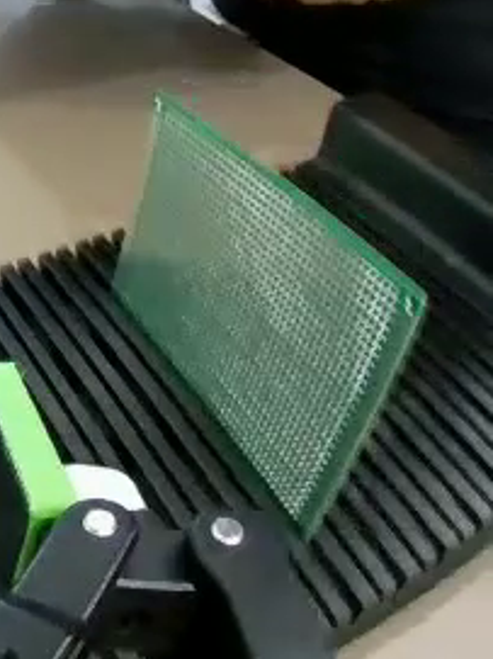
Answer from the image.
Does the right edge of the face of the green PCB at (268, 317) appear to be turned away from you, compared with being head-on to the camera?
no
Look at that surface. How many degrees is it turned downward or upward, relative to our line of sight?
down by 10°
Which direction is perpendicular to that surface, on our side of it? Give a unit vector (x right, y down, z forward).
[-0.75, 0.13, -0.65]
